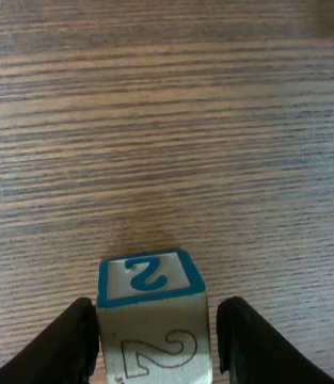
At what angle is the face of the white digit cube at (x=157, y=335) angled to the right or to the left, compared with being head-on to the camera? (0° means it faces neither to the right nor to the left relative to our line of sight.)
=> 6° to the right
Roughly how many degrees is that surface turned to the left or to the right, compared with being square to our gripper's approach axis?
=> 6° to the right
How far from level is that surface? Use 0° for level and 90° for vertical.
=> 3°
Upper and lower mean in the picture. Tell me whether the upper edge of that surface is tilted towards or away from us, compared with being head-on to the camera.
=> Towards us
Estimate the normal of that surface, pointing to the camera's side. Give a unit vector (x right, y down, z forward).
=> [0.10, 0.21, -0.97]
